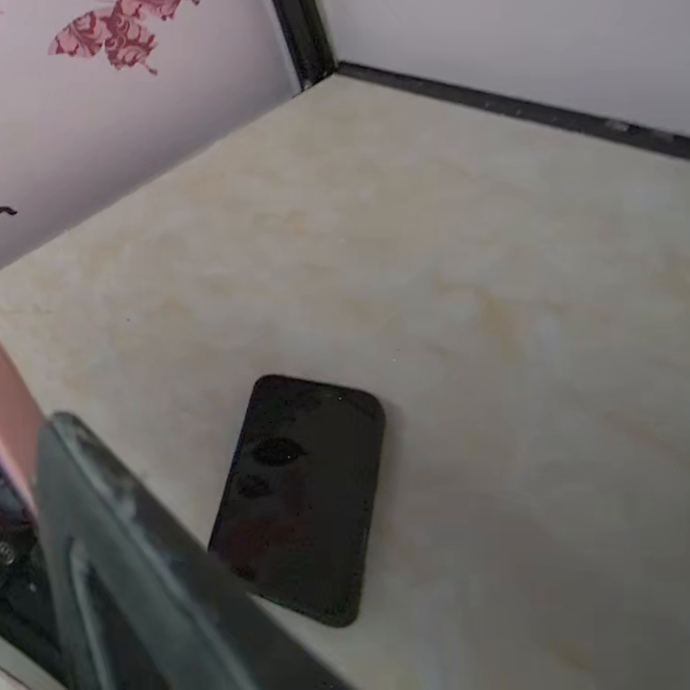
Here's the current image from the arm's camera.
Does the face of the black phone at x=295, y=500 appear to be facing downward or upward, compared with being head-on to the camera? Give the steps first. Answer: Normal (right, down, forward): x=-0.17, y=-0.67, z=-0.72
Result: Up
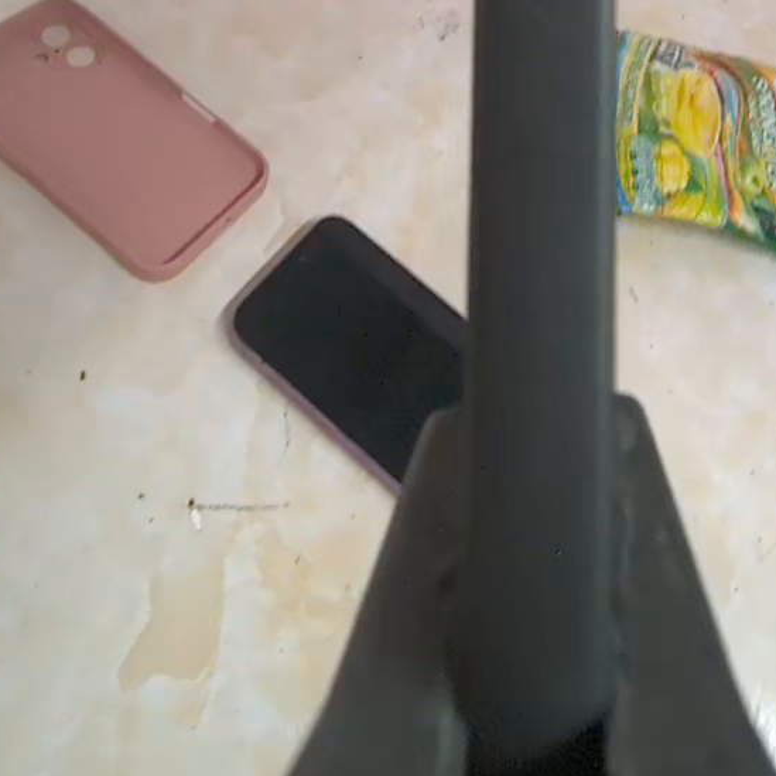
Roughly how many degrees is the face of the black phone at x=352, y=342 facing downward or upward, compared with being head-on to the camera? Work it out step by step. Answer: Normal (right, down, forward): x=0.18, y=-0.41, z=-0.90
Result: Up by 26°
